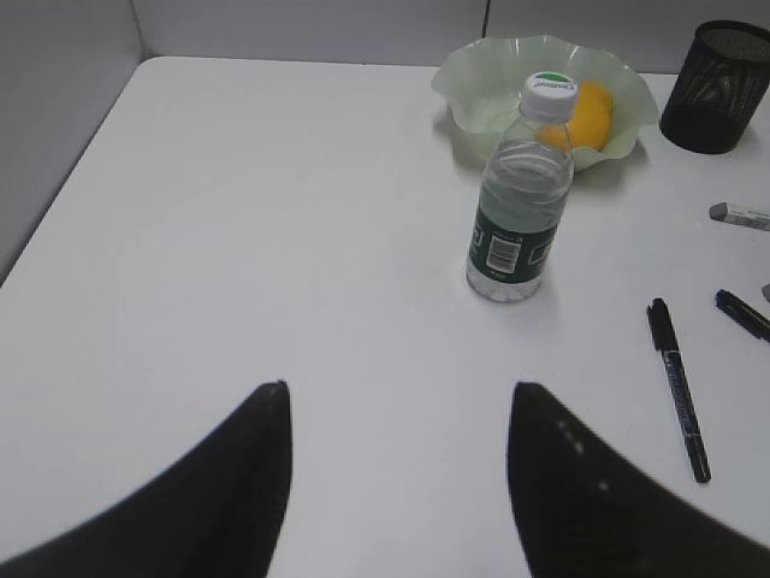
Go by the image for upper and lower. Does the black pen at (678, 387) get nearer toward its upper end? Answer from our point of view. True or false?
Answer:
false
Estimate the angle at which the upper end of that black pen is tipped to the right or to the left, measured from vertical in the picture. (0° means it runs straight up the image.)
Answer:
left by 16 deg
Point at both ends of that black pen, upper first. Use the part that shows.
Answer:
(653, 299) and (706, 482)
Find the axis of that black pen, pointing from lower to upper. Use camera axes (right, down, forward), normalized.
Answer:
x=0.08, y=-0.76, z=0.64
